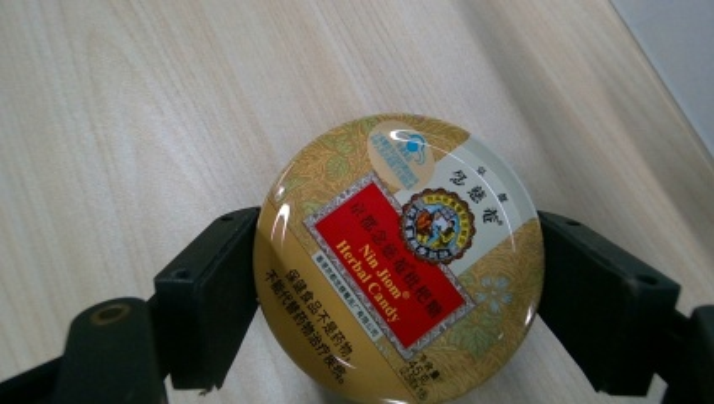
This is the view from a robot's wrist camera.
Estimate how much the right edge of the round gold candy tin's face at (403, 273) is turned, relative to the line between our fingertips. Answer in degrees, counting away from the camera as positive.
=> -1
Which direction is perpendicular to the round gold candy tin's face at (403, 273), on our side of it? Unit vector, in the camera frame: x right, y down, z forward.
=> (-0.01, -0.12, -0.99)
